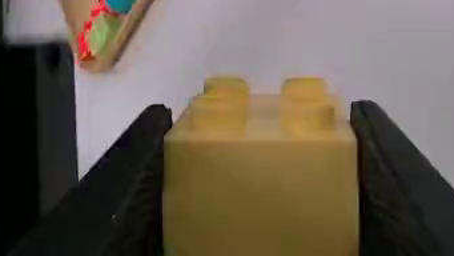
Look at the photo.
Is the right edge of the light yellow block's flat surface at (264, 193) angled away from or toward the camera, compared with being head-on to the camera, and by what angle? Toward by 2°
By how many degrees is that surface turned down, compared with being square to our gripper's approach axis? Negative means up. -30
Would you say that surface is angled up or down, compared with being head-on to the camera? Down
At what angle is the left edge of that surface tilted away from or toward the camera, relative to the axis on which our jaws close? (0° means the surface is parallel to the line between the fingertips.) Away by 1°
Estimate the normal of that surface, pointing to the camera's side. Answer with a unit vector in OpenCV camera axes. x=-0.09, y=0.27, z=-0.96
